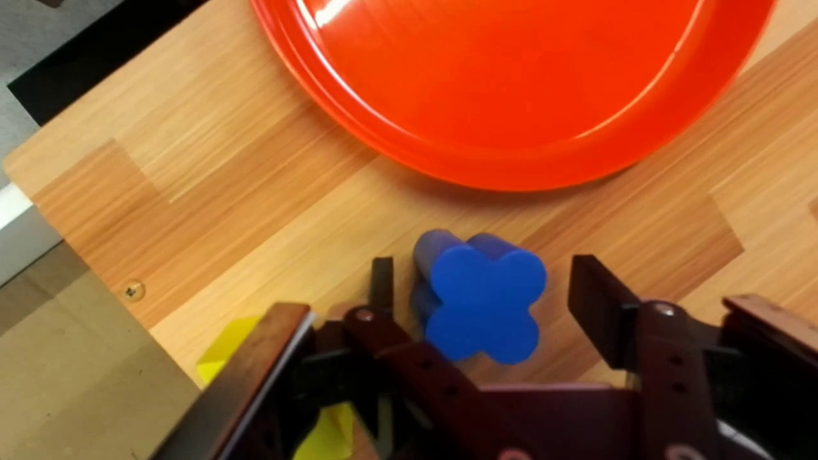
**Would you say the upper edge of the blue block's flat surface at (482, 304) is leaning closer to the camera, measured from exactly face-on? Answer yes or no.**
yes

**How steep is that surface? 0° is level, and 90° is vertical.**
1 degree

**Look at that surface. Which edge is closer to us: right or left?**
left

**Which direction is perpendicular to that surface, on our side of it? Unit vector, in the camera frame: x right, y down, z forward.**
x=0.10, y=0.14, z=-0.98

